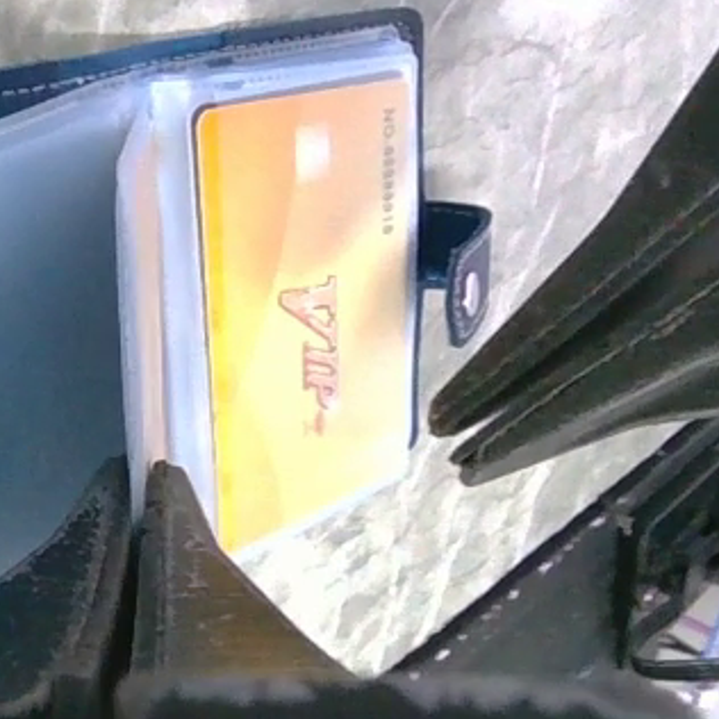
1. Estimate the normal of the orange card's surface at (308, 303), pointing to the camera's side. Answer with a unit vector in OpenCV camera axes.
(0.76, 0.23, -0.61)
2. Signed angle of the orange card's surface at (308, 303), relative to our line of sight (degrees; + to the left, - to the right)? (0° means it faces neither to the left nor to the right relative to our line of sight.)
-48
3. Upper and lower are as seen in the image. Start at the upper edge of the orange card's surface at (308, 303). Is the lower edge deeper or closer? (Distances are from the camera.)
Deeper
